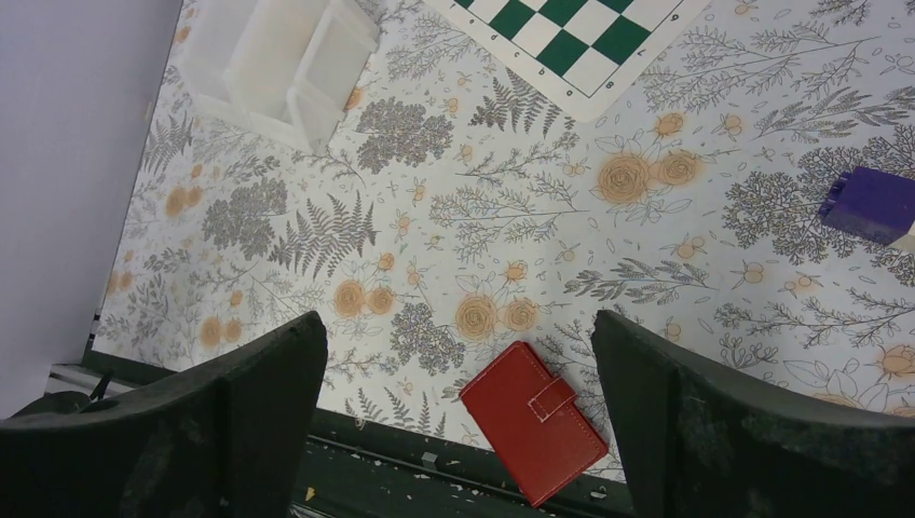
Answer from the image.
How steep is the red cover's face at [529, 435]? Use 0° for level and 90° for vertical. 4 deg
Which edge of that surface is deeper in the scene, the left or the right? Left
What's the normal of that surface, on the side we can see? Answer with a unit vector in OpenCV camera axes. (-0.49, -0.16, -0.86)
